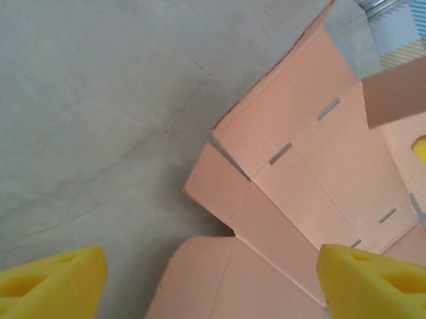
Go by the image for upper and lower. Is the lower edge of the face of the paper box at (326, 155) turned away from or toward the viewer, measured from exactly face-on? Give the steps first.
Normal (right, down, forward): [0.30, 0.39, -0.87]
Result: Away from the viewer.
